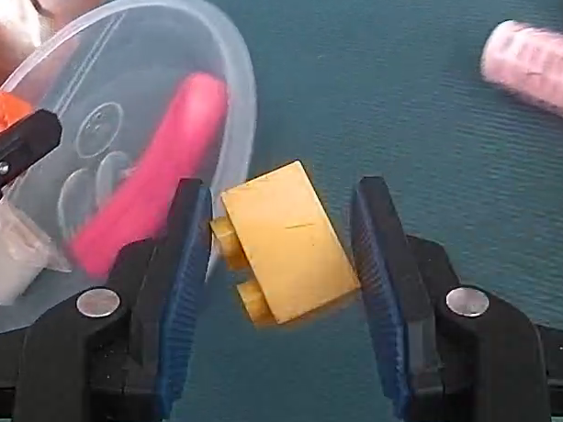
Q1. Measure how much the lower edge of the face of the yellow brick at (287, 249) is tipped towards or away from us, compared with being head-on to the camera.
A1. 14° towards us

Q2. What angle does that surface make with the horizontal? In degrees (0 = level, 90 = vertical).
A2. 25°

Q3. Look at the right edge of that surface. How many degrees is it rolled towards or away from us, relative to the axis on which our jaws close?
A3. 6° towards us

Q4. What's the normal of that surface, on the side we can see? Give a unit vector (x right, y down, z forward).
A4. (-0.09, -0.31, -0.95)

